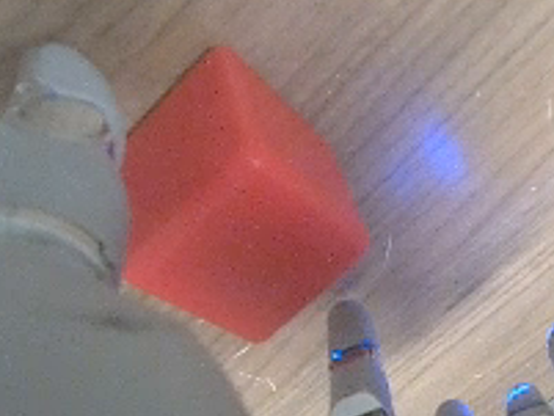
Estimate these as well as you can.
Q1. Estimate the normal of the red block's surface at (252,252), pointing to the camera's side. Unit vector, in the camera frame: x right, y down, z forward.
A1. (0.20, 0.65, -0.73)

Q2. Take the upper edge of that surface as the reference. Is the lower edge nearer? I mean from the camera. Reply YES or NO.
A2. NO

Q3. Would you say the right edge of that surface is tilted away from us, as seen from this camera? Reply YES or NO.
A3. YES

